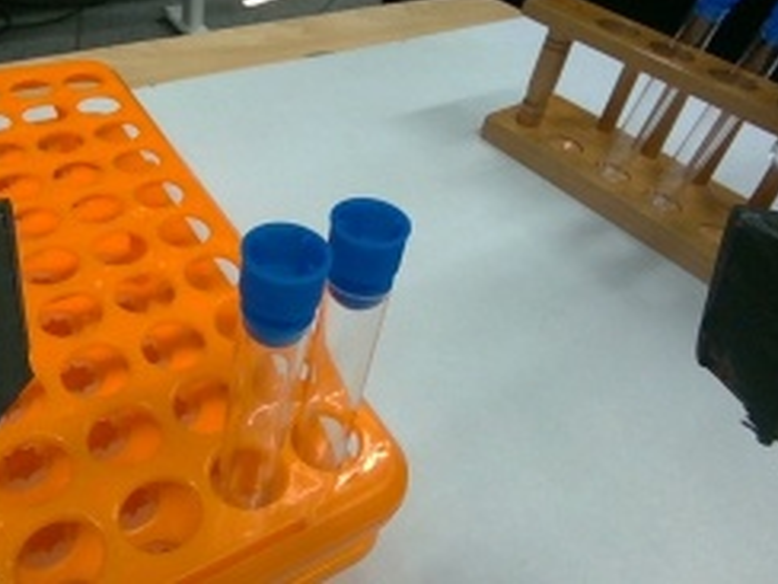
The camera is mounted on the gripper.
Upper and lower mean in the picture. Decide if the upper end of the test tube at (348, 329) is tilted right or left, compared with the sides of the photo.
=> Right
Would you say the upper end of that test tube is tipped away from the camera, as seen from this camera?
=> No
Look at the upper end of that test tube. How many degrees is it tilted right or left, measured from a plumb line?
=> Left by 1°
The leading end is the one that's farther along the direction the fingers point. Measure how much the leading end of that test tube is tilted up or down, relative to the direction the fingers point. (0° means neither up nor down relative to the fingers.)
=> Down by 73°
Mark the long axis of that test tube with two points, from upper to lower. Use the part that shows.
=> (375, 198) and (319, 468)
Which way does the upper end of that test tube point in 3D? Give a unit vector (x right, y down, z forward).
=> (0.19, -0.74, -0.64)
